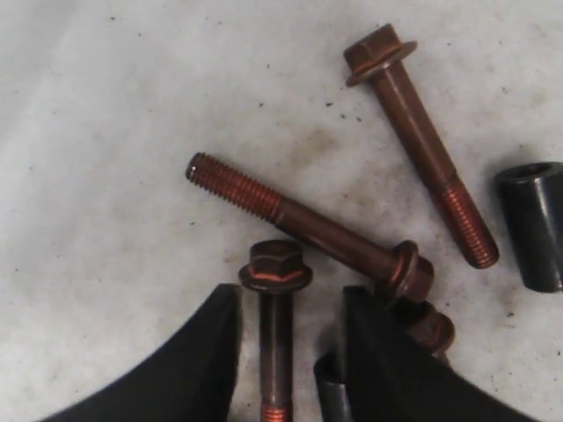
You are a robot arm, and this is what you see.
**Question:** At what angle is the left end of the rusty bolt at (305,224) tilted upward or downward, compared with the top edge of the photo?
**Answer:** 28° upward

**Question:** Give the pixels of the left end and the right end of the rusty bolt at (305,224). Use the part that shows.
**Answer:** (189,163) and (429,289)

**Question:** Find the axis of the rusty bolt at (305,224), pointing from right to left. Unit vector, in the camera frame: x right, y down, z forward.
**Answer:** (-0.88, -0.47, -0.06)

